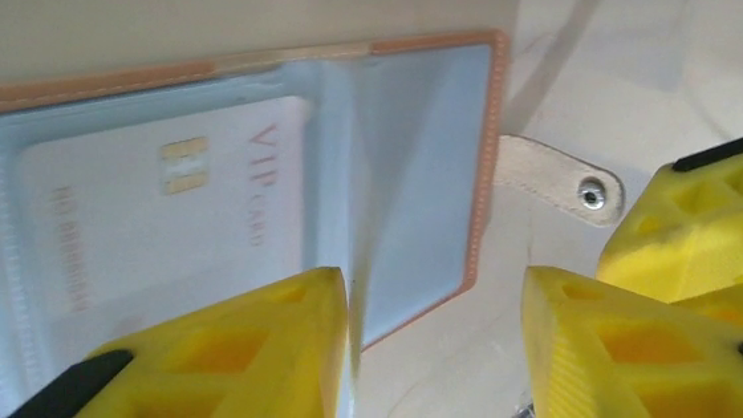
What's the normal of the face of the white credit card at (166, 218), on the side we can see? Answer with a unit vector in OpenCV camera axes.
x=0.62, y=0.40, z=-0.68
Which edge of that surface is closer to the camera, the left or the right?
Left.
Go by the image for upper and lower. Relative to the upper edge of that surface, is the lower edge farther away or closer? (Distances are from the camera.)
Farther away.
